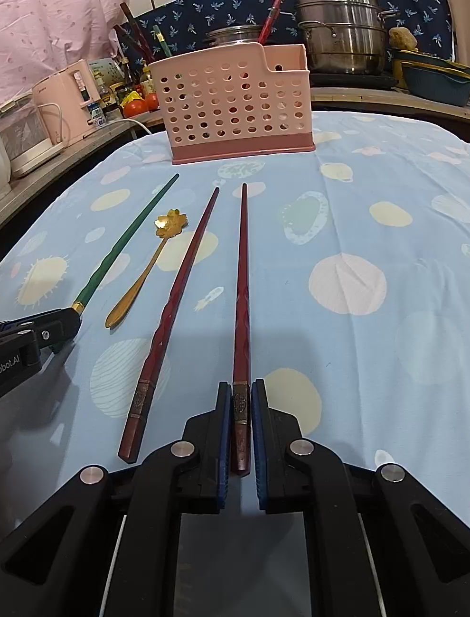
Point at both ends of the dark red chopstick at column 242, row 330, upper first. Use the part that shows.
column 244, row 183 and column 240, row 476
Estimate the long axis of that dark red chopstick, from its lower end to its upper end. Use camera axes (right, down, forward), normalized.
(0.03, -0.74, 0.67)
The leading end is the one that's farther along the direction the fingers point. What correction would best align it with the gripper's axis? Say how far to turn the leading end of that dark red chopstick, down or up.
turn it down by 35 degrees
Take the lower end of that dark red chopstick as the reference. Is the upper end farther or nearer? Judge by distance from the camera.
farther
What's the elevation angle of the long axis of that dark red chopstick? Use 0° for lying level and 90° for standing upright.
1 degree
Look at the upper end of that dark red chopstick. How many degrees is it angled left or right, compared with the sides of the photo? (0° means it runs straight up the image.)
right by 1 degree
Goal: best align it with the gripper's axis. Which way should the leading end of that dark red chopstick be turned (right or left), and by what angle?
turn it left by 1 degree
